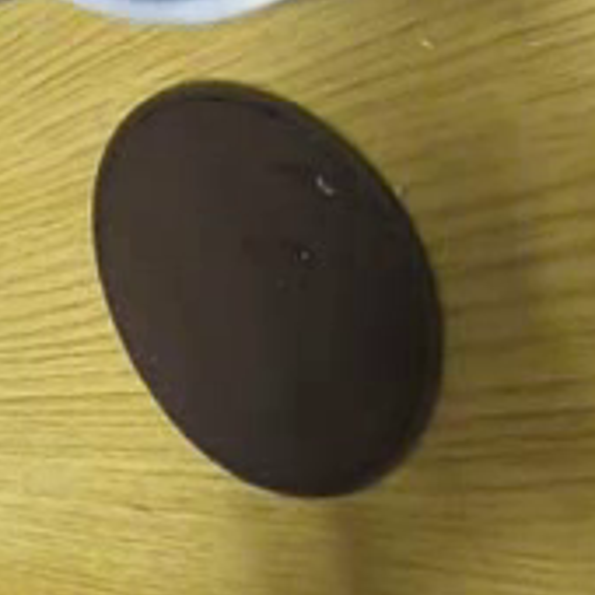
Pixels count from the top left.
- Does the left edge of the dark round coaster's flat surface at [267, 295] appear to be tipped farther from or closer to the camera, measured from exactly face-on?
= farther from the camera
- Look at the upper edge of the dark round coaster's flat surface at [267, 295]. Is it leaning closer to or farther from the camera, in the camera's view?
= closer to the camera
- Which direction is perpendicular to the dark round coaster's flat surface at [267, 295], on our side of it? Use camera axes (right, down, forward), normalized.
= [-0.55, 0.30, -0.78]
